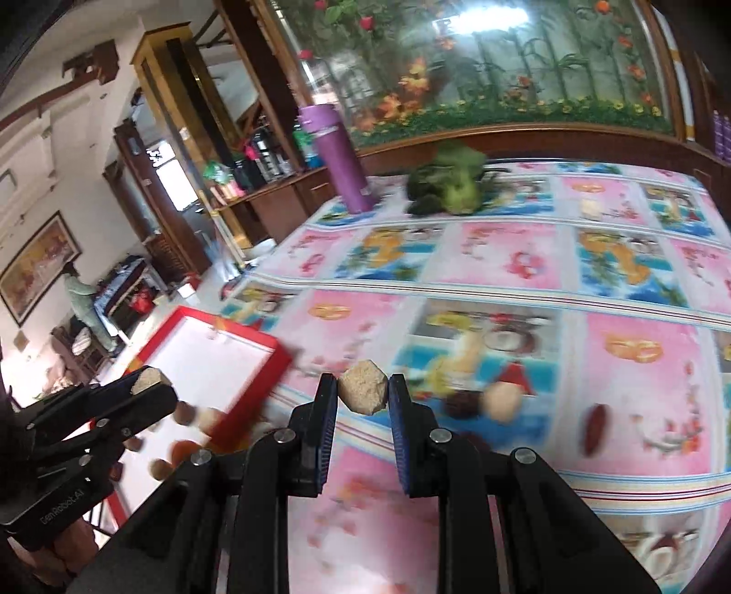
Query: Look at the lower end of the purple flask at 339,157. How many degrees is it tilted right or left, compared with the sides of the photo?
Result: 23° right
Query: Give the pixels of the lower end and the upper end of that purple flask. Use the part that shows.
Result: 362,213 and 314,102
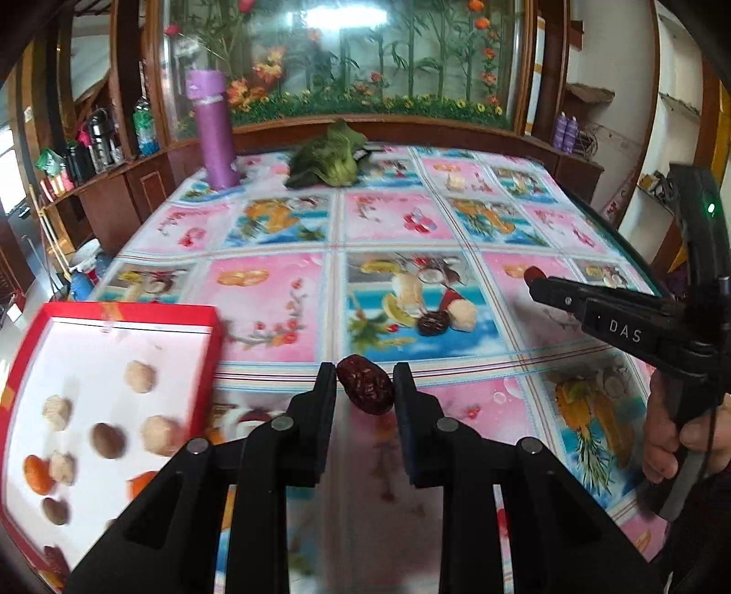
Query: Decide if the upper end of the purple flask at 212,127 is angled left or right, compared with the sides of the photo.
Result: left
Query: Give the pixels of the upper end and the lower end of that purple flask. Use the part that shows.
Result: 203,66 and 226,189
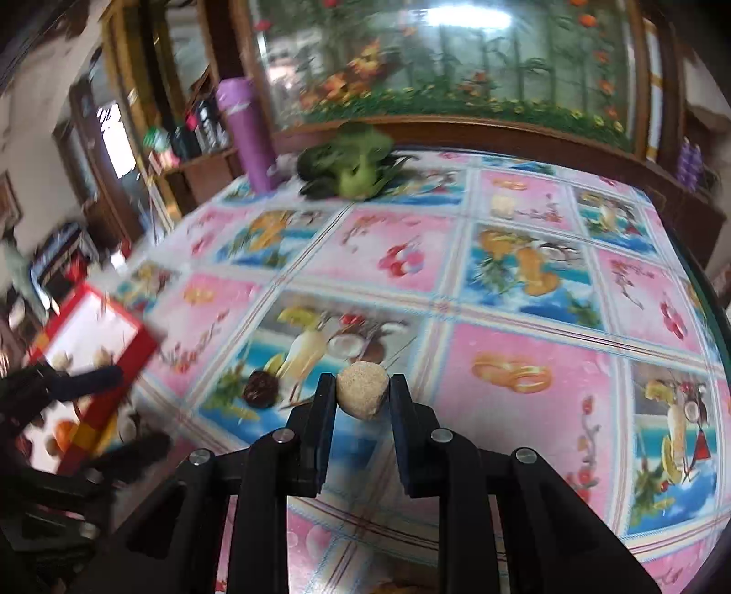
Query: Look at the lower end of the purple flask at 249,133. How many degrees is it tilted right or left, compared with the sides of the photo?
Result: 19° right
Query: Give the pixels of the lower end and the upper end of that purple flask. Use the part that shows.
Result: 270,192 and 231,76
